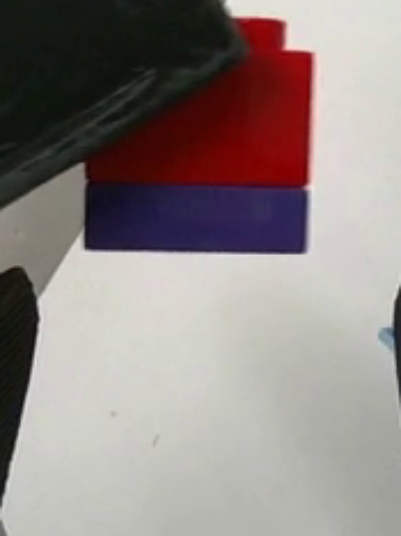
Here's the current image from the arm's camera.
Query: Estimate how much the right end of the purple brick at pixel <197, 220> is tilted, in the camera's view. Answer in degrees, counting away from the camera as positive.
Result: 6
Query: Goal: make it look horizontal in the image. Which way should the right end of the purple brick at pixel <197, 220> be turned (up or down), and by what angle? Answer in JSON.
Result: {"turn": "up", "degrees": 2}
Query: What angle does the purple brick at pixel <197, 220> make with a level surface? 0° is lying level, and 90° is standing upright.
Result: 53 degrees.
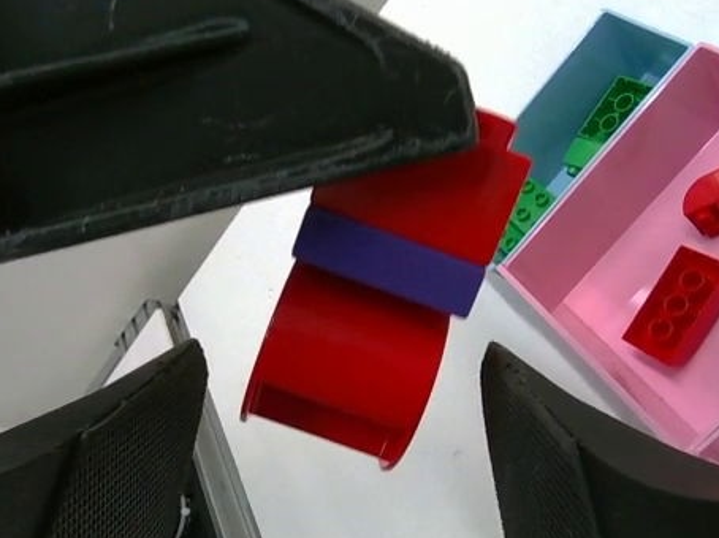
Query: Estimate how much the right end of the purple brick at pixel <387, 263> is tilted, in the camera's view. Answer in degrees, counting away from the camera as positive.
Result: 5
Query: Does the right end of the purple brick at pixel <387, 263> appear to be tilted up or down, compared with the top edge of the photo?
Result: Down.
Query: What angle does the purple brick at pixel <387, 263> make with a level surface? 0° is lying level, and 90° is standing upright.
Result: 53 degrees.
